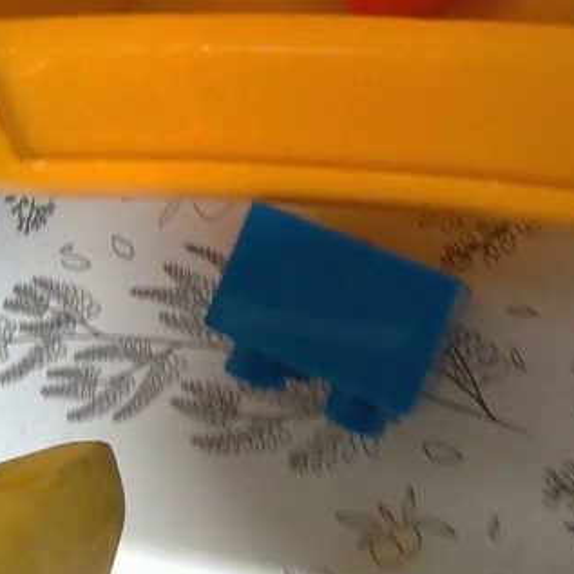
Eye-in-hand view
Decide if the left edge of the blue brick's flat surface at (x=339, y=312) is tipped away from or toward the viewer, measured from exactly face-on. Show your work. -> Normal (right, down, forward): [-0.28, -0.05, -0.96]
Result: Away
